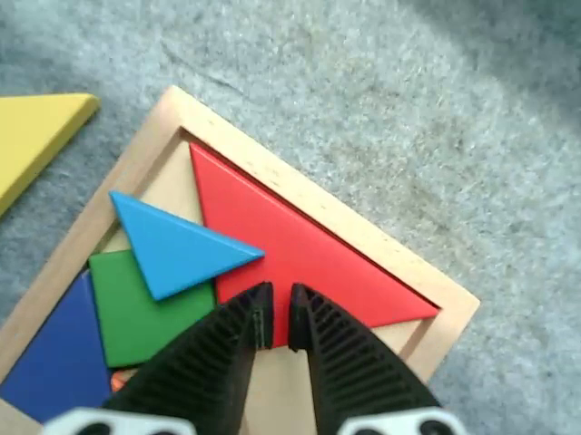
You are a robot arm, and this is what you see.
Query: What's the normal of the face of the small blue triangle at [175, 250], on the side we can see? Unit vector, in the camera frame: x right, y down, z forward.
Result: (0.02, -0.05, -1.00)
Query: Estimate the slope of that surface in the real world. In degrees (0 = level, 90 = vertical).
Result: 4°
